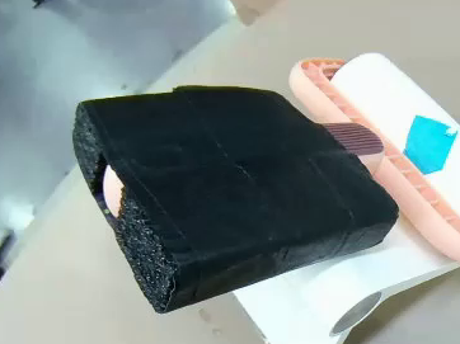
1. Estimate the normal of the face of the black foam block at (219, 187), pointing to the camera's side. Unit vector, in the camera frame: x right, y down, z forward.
[0.26, -0.73, -0.63]
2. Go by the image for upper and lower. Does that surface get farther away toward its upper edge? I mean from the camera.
Yes.
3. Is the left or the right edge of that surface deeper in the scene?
The right edge.
